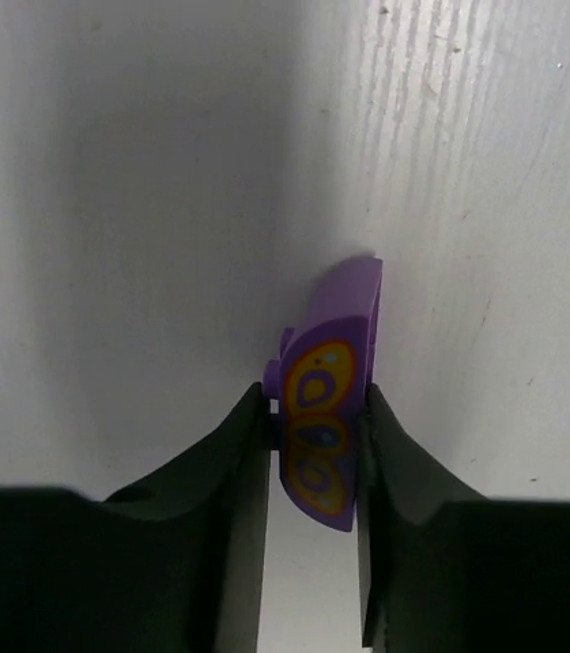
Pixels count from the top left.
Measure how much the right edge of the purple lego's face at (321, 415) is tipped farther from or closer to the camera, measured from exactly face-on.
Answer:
closer by 2 deg
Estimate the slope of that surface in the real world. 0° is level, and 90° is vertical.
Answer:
11 deg
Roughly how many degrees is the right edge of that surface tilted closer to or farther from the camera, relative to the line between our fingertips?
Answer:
0 deg
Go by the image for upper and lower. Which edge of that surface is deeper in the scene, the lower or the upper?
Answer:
lower
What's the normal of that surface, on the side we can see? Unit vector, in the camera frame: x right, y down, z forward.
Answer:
[-0.10, 0.33, -0.94]
